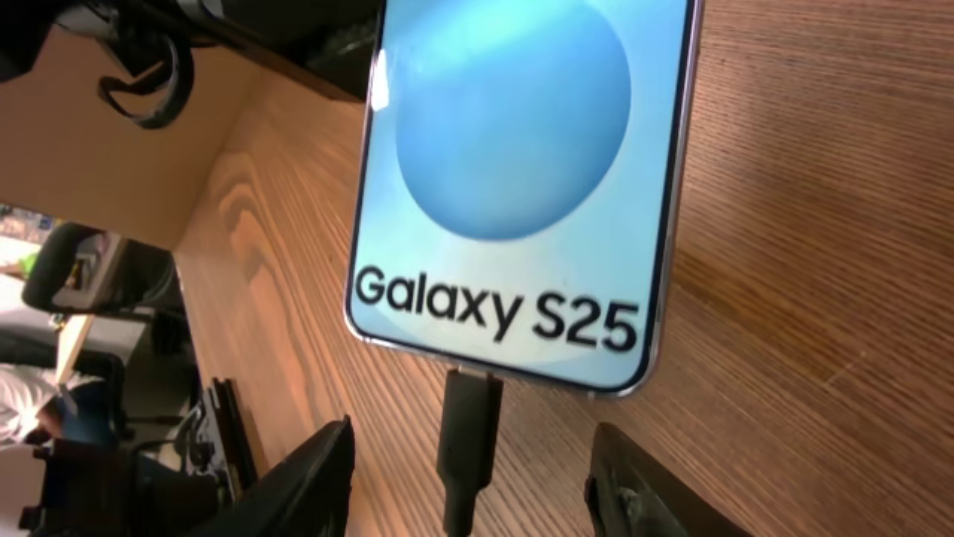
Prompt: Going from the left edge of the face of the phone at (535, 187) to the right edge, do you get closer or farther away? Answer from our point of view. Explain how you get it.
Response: Normal (right, down, forward): [-0.46, -0.06, -0.89]
Result: Closer

